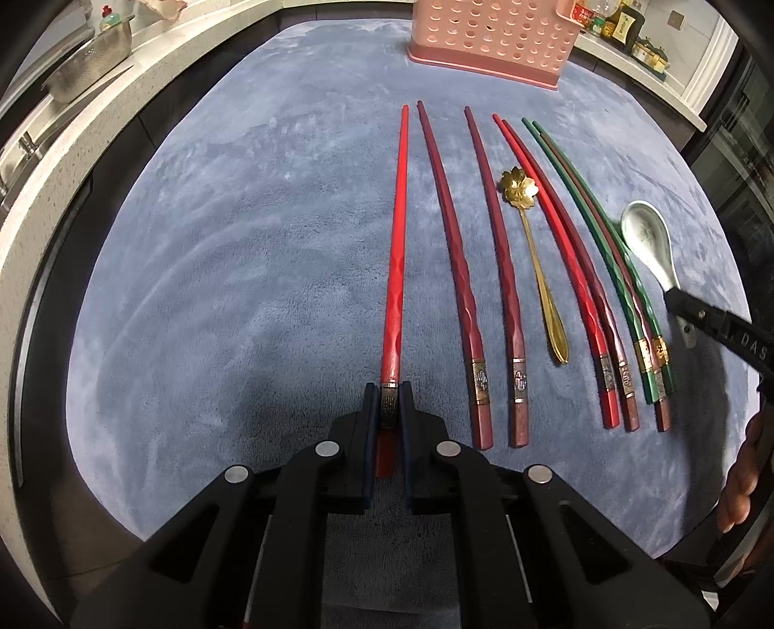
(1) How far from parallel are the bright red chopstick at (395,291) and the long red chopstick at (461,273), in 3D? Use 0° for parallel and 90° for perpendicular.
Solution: 7°
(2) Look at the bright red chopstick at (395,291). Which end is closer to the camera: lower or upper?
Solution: lower
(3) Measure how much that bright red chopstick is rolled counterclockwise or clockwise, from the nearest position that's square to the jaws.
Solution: clockwise by 4°
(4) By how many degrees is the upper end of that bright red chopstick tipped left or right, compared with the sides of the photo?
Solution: right by 3°
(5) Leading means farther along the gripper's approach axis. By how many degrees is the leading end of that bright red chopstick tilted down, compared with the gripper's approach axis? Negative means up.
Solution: -54
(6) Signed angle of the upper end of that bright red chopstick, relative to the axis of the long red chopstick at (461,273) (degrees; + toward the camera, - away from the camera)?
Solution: 0
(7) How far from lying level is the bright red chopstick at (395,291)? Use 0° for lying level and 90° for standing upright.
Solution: 0°
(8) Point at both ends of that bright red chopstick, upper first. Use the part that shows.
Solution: (404,104) and (383,478)
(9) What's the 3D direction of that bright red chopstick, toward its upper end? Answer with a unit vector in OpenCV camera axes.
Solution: (0.06, -0.94, 0.34)
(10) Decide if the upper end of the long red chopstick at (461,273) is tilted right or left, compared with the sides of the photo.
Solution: left
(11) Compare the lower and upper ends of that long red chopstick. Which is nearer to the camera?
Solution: lower
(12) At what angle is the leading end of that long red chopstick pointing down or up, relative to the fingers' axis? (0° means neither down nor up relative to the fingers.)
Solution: up by 54°
